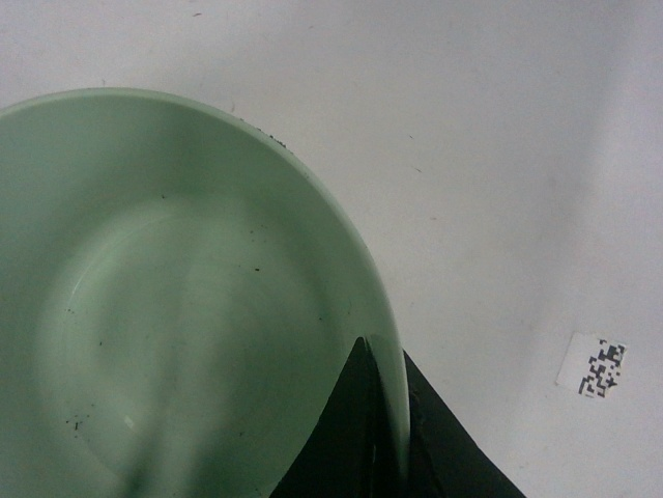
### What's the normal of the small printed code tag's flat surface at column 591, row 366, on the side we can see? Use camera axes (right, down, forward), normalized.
x=0.04, y=-0.12, z=-0.99

